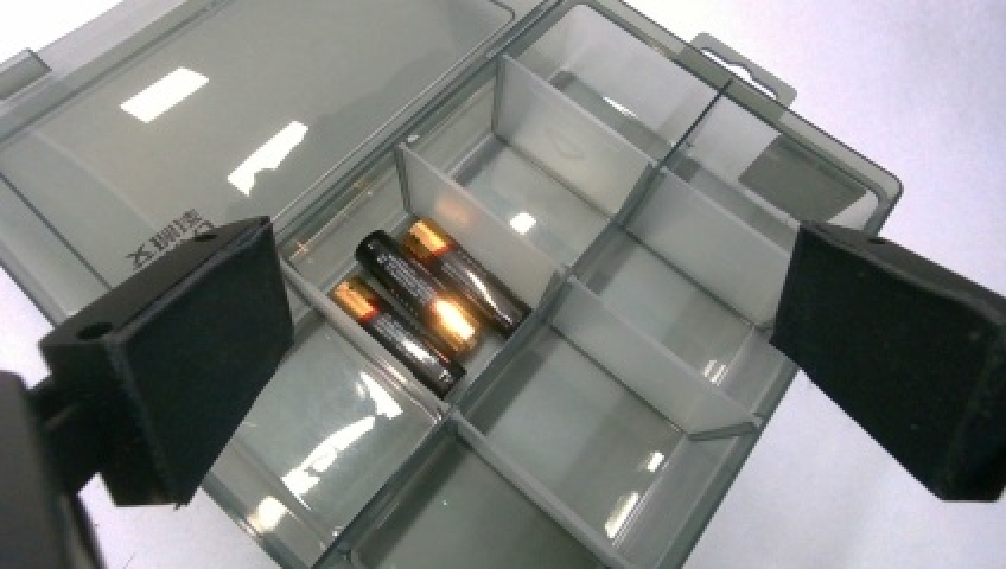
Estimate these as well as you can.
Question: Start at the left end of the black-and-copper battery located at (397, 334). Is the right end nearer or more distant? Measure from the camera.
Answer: nearer

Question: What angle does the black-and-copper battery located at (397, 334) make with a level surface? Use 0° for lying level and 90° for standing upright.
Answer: 1°

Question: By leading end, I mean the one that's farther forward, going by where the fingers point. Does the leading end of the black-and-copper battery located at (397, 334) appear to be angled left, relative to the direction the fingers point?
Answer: yep

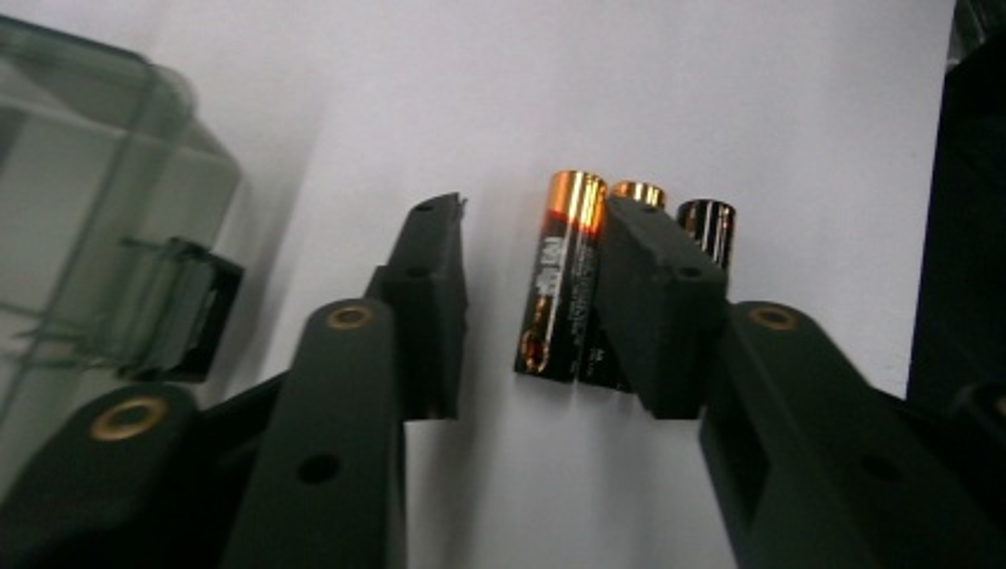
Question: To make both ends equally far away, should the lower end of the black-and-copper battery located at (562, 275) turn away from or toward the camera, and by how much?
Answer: turn it away from the camera by 12°

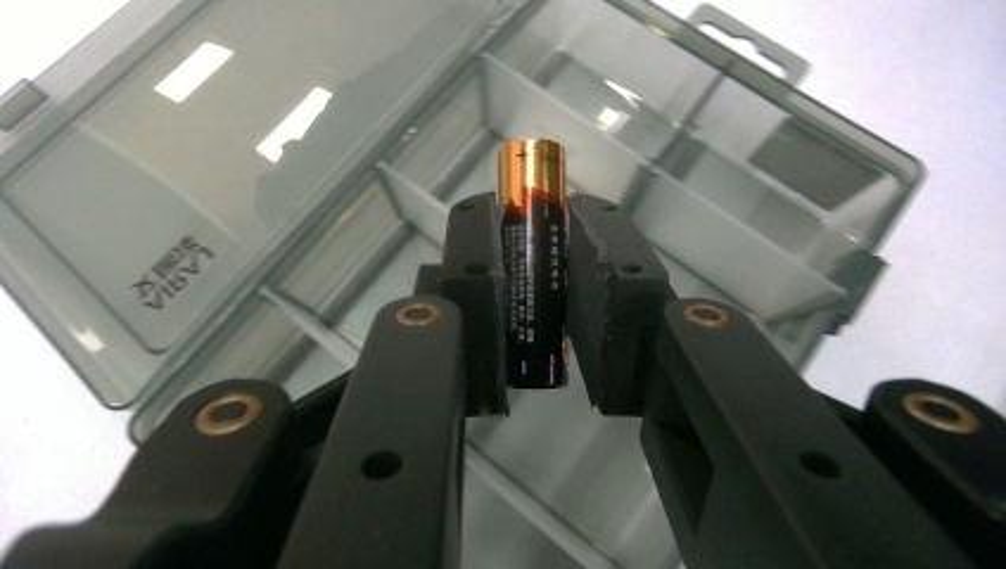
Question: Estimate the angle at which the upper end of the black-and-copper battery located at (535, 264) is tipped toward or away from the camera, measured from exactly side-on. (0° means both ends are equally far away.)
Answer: away from the camera by 7°

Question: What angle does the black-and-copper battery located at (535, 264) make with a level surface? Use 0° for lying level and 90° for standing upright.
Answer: 11°

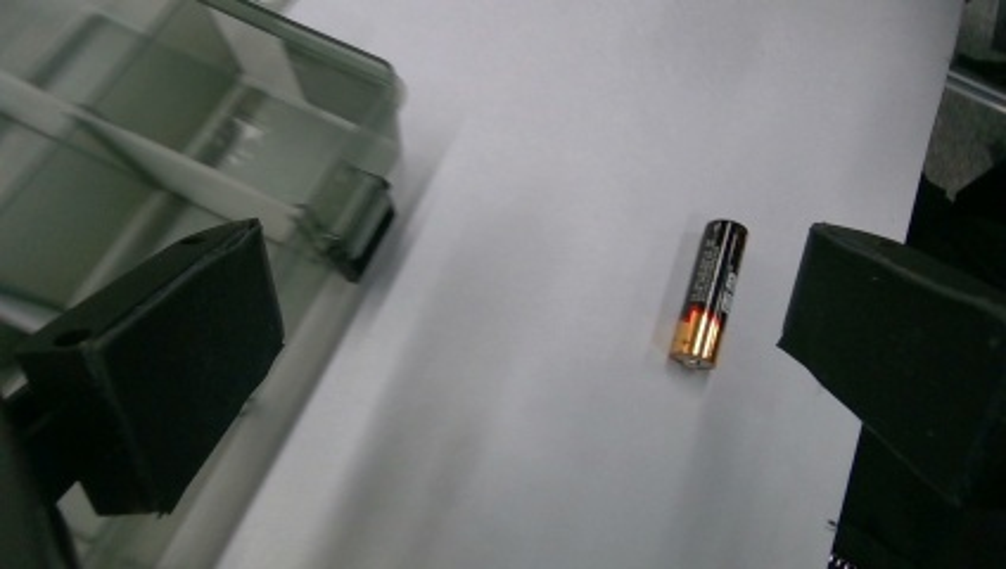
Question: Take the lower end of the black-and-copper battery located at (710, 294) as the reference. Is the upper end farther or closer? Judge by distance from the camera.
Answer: farther

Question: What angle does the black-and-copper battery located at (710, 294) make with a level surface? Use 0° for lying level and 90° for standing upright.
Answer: 1°

